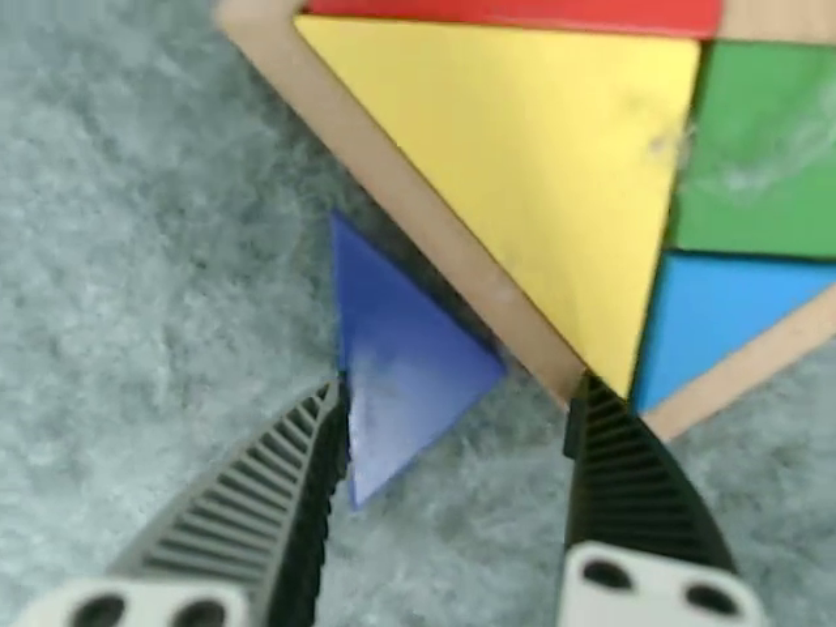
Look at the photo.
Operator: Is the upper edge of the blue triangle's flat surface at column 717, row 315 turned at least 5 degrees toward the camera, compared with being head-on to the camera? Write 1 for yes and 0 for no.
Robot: 1
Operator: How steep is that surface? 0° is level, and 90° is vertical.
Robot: 0 degrees
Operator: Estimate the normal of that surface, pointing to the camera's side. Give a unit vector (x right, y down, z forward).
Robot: [-0.01, 0.33, -0.94]
